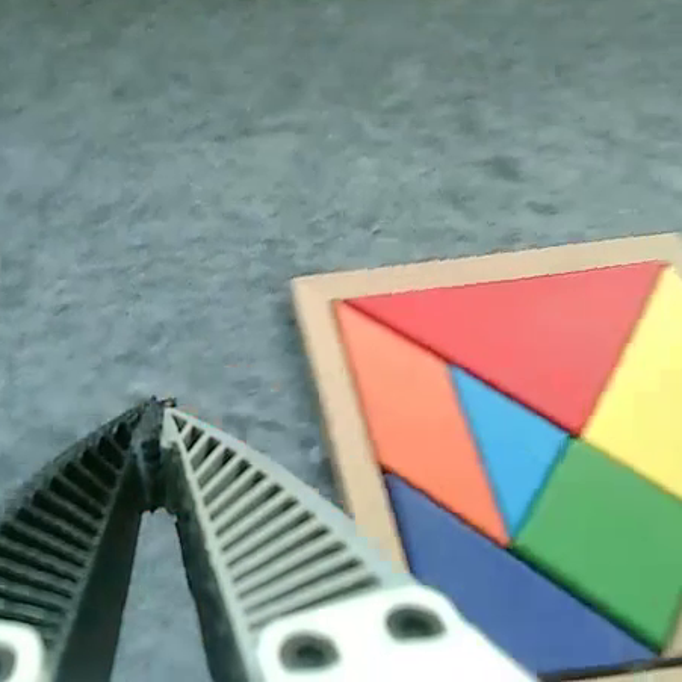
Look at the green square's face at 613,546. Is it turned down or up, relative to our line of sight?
up
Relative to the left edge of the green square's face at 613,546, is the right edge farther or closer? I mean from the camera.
farther
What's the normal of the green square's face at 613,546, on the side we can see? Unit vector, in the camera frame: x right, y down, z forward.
x=0.18, y=-0.48, z=-0.86
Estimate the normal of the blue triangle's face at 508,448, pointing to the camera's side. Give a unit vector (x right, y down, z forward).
x=0.16, y=-0.49, z=-0.86
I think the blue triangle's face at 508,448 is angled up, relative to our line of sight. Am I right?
yes
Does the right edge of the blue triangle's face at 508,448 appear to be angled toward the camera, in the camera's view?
no
